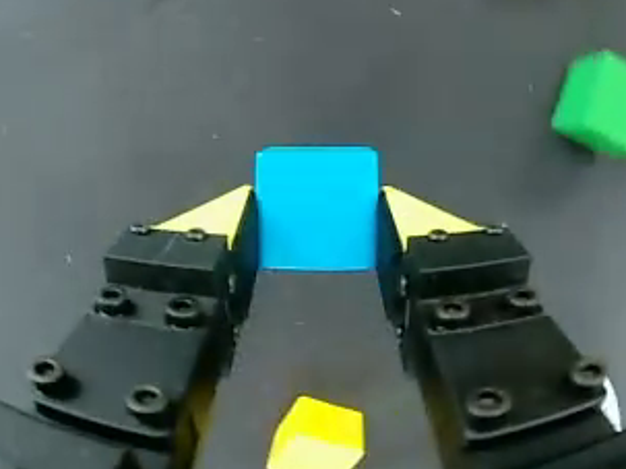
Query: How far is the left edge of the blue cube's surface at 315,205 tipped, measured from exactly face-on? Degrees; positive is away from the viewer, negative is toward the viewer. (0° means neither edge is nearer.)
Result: 1
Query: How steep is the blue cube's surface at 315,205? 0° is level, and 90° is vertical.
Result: 16°
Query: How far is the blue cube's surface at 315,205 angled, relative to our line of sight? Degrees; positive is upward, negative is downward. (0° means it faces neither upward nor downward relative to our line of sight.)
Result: 4
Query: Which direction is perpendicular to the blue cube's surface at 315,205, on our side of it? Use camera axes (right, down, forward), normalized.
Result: [-0.02, -0.01, -1.00]
